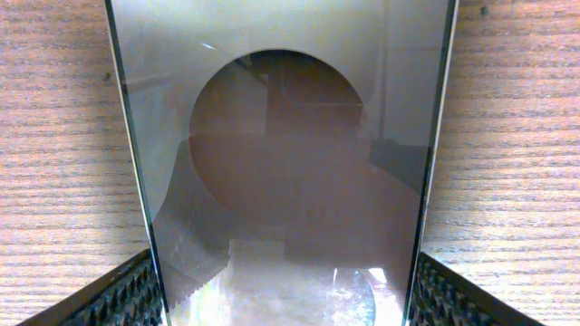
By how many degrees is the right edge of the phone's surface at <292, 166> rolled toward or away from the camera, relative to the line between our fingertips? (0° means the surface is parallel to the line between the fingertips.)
1° toward the camera
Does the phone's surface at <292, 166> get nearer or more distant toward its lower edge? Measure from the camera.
More distant
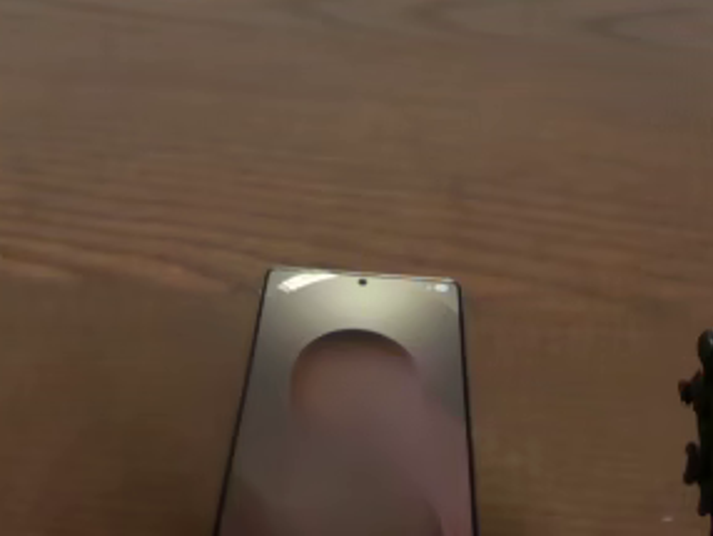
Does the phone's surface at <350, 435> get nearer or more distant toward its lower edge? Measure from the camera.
Nearer
